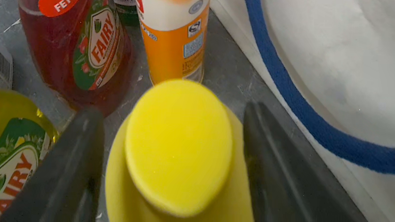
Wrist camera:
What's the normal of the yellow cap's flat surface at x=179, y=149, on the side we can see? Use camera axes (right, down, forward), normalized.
[0.02, -0.35, -0.93]
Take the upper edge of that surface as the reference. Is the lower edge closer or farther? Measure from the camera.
closer
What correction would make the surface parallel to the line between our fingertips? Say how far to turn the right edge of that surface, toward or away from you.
turn it 3° away from me
